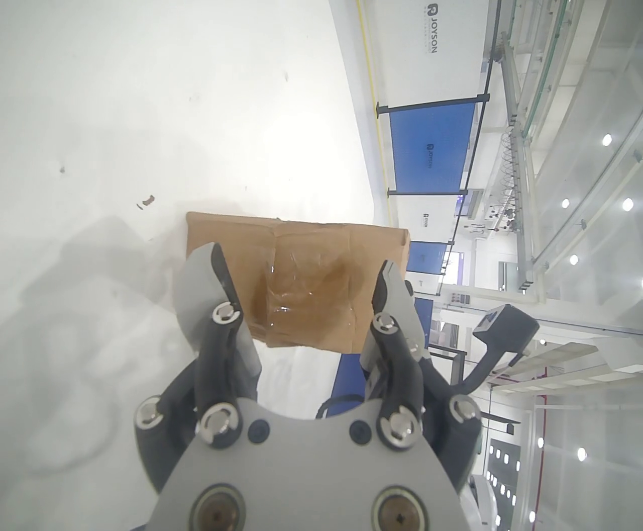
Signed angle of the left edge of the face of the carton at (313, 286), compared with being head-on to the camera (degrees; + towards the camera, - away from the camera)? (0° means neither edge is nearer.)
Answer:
-3
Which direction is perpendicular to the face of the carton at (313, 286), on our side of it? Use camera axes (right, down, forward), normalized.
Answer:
(-0.02, 0.04, -1.00)
